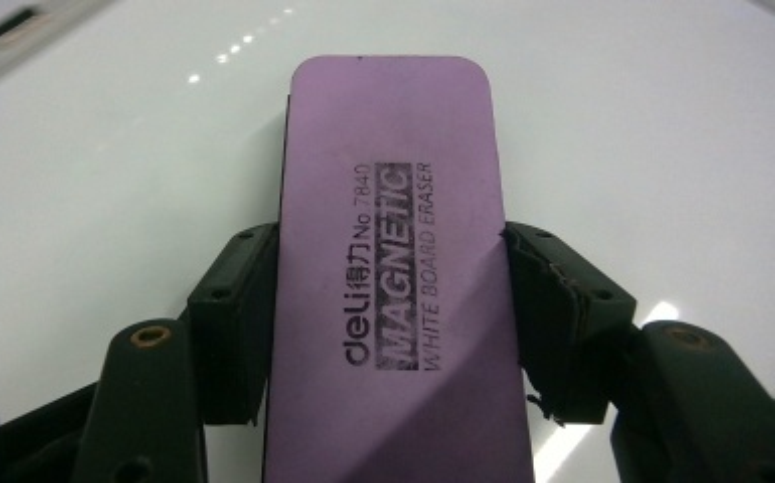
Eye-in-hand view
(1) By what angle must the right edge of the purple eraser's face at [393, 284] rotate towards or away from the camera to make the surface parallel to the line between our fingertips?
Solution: 0 degrees
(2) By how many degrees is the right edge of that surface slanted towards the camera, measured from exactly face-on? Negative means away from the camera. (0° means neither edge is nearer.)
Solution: -6
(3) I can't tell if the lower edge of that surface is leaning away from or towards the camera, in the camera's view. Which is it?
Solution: towards
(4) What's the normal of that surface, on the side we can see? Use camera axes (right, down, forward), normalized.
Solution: (0.09, -0.32, -0.94)
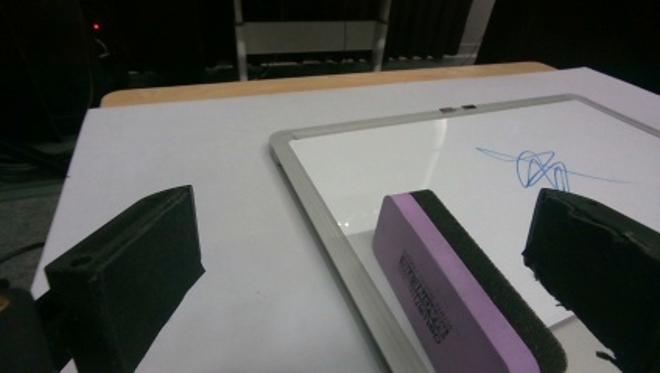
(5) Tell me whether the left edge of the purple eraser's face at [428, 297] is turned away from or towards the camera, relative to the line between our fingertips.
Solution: away
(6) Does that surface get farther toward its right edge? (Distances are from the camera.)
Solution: nope
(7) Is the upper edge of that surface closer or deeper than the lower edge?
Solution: closer
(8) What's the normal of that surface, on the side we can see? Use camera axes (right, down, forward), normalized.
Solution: (-0.94, 0.08, -0.32)
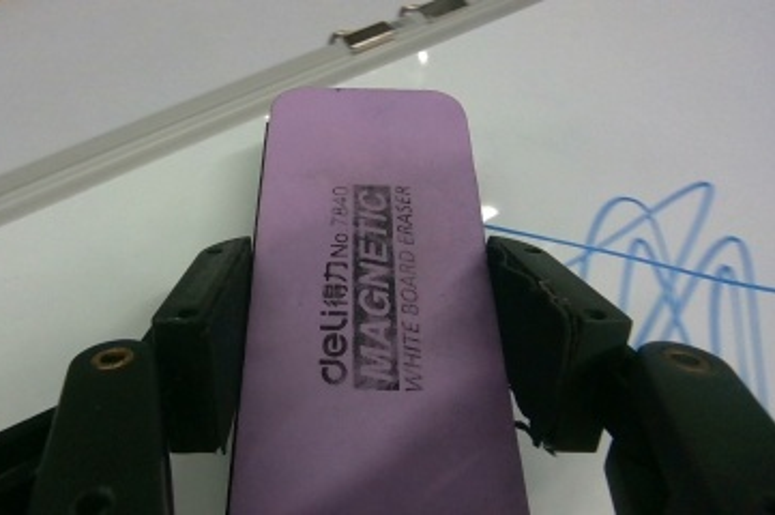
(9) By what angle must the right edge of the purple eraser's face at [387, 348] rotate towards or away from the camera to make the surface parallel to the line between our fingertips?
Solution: turn it 1 degree towards the camera
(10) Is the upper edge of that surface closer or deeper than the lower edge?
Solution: deeper
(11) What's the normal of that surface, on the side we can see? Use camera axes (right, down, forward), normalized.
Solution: (0.14, -0.42, -0.89)
